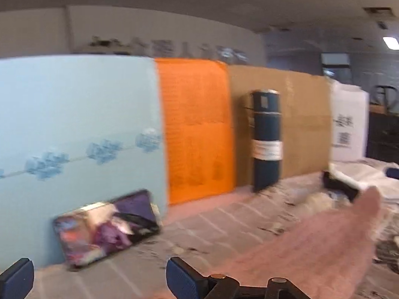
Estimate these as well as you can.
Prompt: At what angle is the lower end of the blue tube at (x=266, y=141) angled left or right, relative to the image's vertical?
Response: 1° left

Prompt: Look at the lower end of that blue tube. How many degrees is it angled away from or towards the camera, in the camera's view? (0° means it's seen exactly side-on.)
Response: 8° away

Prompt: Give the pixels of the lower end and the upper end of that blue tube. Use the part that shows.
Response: (x=264, y=193) and (x=265, y=89)

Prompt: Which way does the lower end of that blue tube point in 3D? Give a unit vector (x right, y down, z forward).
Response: (0.02, 0.99, 0.17)

